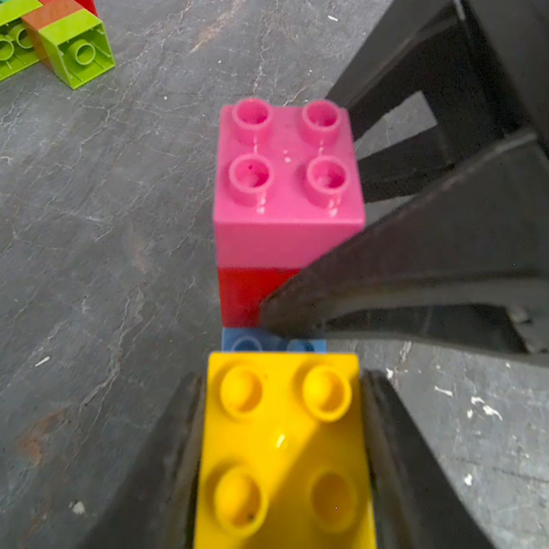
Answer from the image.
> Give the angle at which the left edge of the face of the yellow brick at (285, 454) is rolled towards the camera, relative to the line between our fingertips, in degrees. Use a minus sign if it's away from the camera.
3
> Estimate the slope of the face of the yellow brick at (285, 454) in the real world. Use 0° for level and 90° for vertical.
4°
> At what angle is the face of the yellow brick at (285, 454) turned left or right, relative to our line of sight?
Right by 3°
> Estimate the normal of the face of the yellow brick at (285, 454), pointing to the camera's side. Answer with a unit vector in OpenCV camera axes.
[0.04, -0.37, -0.93]
